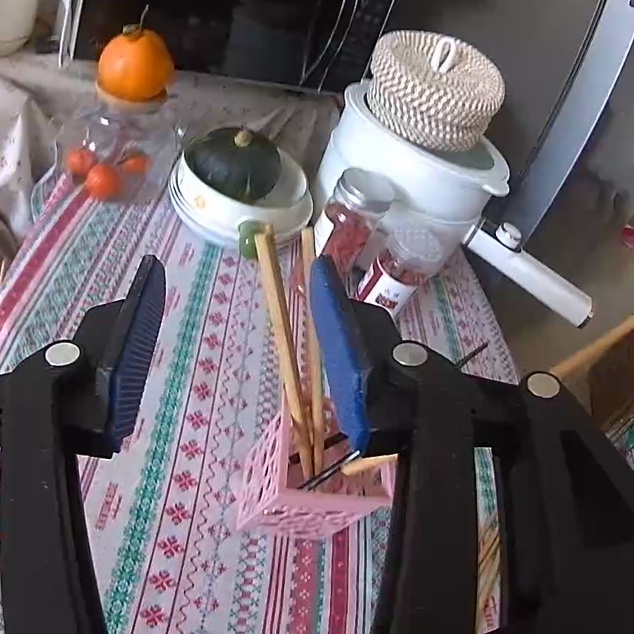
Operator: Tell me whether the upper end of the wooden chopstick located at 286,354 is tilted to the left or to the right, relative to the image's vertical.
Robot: left
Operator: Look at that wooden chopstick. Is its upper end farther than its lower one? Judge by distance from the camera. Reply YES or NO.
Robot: NO
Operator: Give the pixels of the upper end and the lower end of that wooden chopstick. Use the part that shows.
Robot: 262,230 and 308,477
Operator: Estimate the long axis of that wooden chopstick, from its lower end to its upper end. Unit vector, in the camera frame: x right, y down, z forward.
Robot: (-0.15, -0.90, -0.42)
